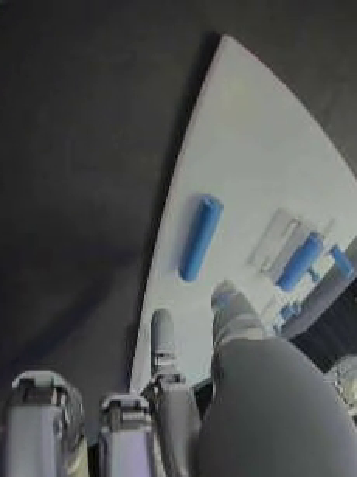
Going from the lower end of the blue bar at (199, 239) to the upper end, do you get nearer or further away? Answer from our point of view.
nearer
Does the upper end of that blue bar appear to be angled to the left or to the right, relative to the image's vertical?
right
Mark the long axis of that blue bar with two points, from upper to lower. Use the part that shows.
(215, 197) and (185, 280)
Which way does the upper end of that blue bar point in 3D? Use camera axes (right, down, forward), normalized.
x=0.28, y=-0.82, z=-0.50
